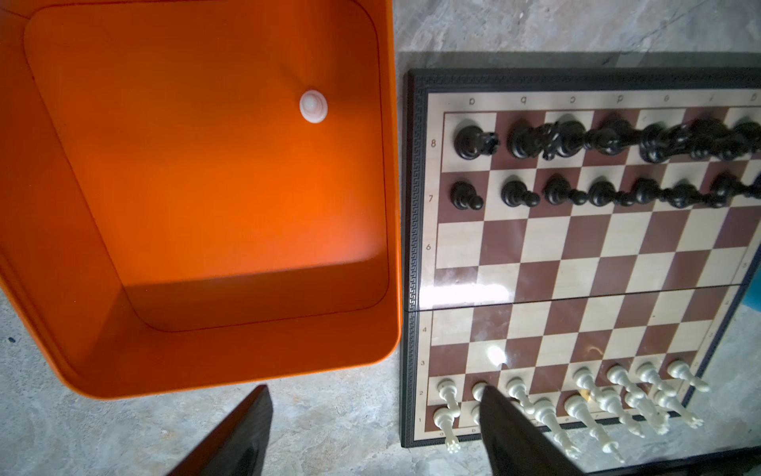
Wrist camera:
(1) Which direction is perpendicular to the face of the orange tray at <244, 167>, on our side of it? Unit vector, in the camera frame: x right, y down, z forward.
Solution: (0.12, 0.33, -0.94)
